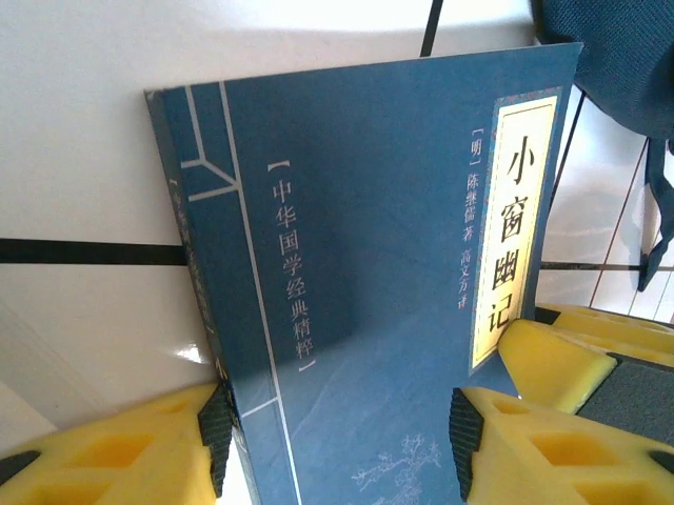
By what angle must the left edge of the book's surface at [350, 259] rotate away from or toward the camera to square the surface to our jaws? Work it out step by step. Normal (right, down, forward): [0.62, 0.30, -0.73]
Line between the fingertips: [1.00, 0.00, 0.00]
Result: turn it away from the camera by 38°
